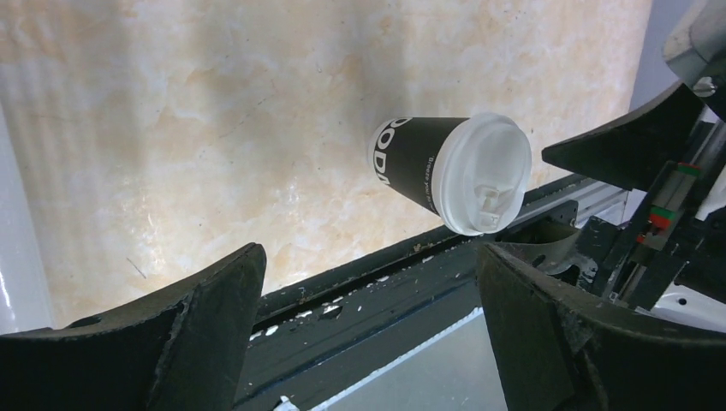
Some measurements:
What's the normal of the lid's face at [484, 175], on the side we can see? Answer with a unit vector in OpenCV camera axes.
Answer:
x=0.48, y=0.28, z=-0.83
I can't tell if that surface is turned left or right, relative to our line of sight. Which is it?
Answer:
Right
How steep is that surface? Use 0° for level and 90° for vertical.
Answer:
5 degrees
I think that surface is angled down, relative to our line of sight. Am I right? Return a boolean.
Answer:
True
